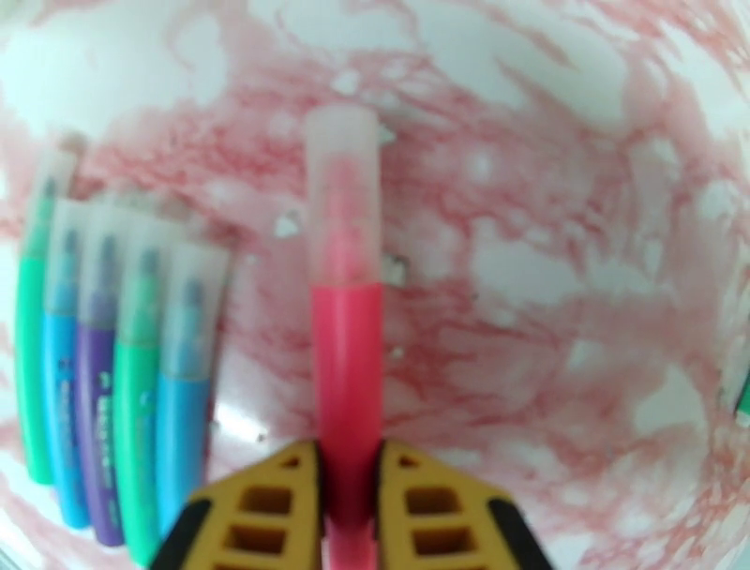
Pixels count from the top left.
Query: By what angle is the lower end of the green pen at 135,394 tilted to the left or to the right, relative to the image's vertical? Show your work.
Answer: Ends: lower 144,566; upper 158,218
Result: 2 degrees left.
